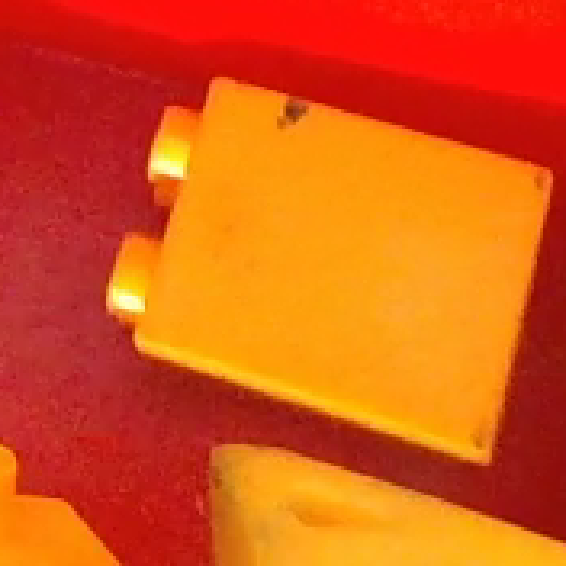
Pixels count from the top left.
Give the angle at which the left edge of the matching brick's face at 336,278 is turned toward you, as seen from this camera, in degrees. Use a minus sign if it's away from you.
5
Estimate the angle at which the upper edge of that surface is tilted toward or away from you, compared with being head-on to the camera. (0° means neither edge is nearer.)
Away by 7°
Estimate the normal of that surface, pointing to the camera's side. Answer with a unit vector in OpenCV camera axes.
[0.04, -0.12, -0.99]
